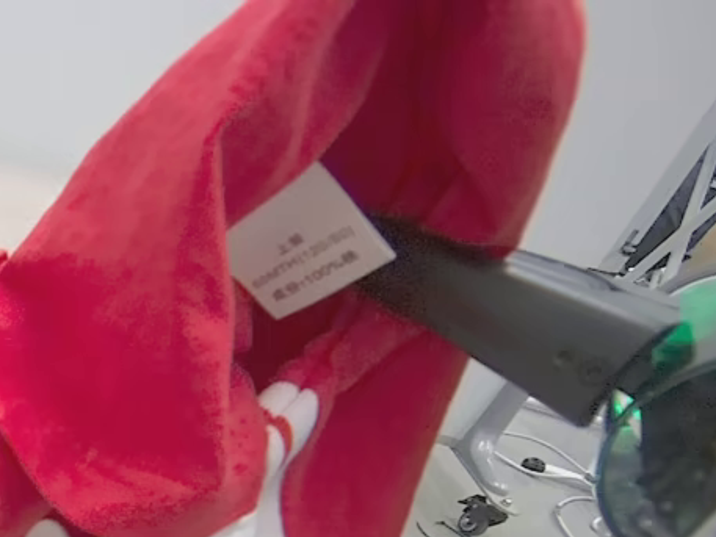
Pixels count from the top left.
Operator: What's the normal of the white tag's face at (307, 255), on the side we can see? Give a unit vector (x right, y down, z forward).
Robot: (-0.04, 0.67, -0.74)
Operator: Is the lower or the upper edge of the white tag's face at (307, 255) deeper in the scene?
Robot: lower
